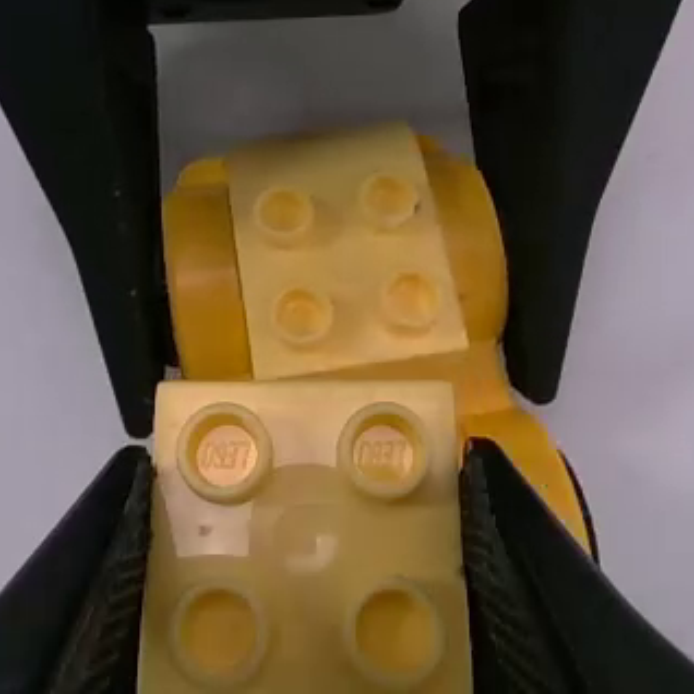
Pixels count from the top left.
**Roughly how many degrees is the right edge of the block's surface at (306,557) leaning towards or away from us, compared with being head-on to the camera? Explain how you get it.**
Normal (right, down, forward): x=0.04, y=-0.18, z=-0.98
Result: 0°

